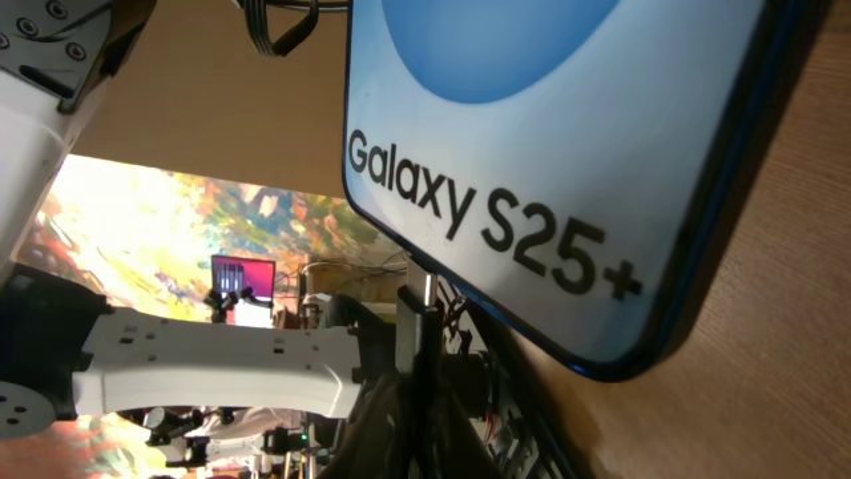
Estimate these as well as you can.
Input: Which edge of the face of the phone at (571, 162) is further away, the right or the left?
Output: left
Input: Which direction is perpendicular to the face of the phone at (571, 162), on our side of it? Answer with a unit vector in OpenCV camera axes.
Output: (-0.79, 0.10, -0.60)
